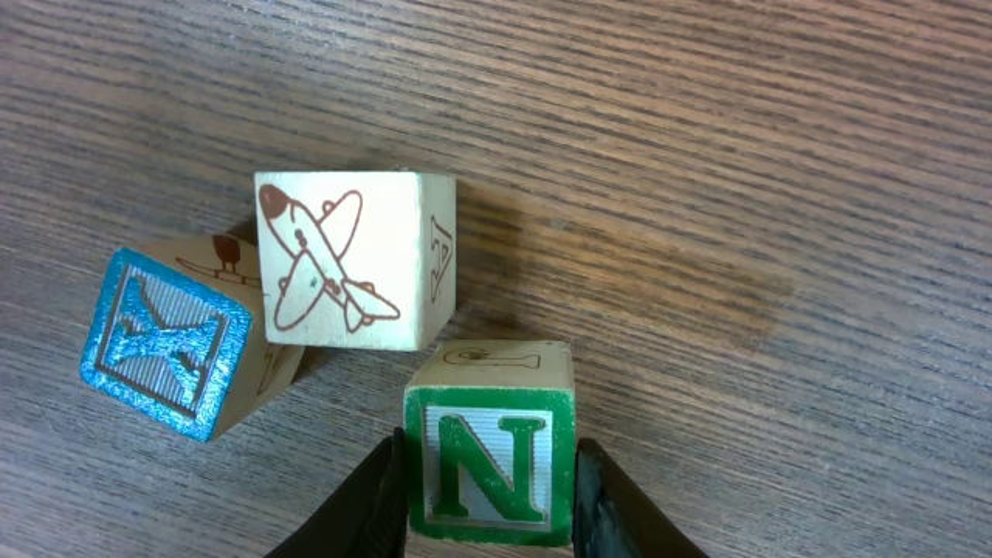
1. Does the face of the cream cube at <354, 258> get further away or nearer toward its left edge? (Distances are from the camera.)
Further away.
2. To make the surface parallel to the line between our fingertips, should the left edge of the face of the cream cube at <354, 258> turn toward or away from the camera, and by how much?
Turn it toward the camera by 8 deg.
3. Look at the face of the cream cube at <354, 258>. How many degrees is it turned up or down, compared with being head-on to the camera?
Down by 9 deg.
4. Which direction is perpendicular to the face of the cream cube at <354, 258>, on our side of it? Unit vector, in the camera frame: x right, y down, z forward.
x=-0.14, y=0.18, z=-0.97
